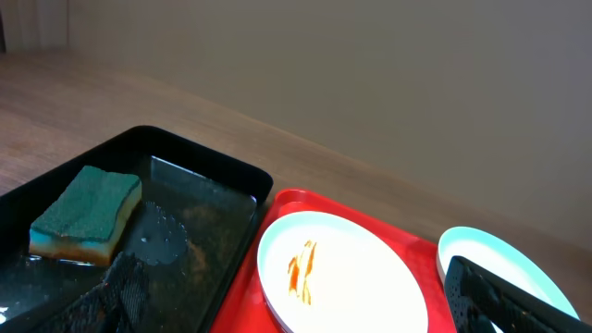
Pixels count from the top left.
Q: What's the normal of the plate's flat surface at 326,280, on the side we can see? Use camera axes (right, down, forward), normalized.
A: (0.34, -0.80, -0.50)
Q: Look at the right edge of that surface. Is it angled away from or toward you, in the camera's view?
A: away from me
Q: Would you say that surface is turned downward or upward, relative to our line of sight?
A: upward
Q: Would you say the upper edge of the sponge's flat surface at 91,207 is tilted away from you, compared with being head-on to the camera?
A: yes
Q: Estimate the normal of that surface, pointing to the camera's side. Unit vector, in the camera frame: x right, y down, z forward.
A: (0.36, -0.79, -0.50)
